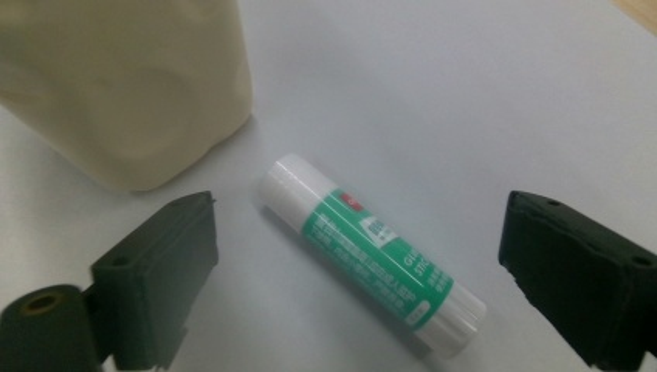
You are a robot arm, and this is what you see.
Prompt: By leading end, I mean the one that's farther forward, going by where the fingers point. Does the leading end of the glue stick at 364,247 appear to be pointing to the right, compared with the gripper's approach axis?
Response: no

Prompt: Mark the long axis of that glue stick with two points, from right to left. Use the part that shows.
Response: 469,339 and 272,167

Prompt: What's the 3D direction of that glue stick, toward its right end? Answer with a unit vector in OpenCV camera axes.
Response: x=0.74, y=0.63, z=-0.26

